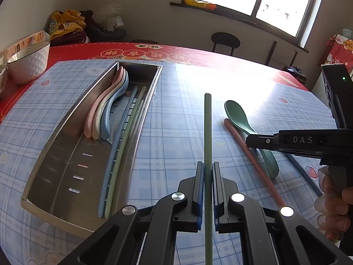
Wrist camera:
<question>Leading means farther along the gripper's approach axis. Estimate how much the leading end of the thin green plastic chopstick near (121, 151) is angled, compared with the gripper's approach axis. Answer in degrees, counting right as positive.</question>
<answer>-7</answer>
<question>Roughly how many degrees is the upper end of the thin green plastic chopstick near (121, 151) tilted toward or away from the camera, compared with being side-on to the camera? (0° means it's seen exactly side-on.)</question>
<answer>44° away</answer>
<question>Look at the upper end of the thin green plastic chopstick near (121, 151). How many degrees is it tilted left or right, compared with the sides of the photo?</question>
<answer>17° right</answer>
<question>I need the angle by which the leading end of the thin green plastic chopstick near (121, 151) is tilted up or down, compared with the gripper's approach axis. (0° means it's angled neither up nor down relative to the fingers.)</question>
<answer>25° up</answer>
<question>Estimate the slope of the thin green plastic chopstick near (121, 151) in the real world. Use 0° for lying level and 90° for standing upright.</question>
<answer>0°</answer>
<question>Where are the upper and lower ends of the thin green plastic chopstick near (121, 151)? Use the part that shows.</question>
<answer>(145, 86) and (106, 217)</answer>
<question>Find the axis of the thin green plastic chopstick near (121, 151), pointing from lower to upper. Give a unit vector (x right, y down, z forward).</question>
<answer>x=0.03, y=-0.69, z=0.73</answer>
